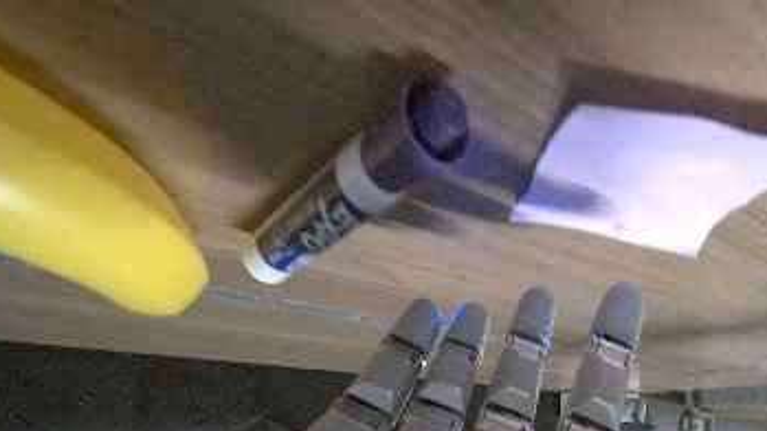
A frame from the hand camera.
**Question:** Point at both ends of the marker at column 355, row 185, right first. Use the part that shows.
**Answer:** column 464, row 102 and column 247, row 269

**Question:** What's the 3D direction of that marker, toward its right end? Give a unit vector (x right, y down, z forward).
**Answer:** [0.54, -0.32, -0.78]

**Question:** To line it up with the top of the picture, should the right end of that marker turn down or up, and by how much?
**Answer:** Turn it down by 38°.

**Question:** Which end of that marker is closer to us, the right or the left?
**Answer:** Right.

